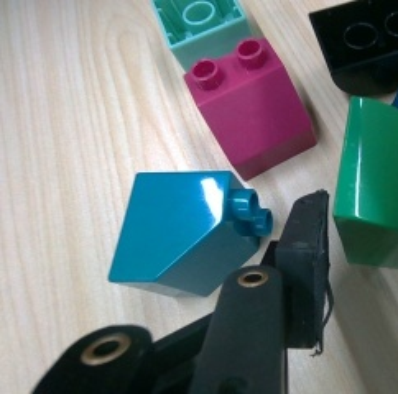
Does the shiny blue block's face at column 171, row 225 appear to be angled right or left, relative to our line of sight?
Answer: left
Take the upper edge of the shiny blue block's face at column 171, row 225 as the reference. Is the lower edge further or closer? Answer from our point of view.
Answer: closer
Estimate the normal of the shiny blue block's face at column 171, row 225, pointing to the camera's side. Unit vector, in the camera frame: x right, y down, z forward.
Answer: [-0.40, -0.38, -0.83]
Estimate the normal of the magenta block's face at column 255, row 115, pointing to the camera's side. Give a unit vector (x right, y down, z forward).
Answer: [-0.07, 0.31, -0.95]
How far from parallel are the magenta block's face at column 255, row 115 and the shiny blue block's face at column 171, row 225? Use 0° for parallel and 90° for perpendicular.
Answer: 45 deg
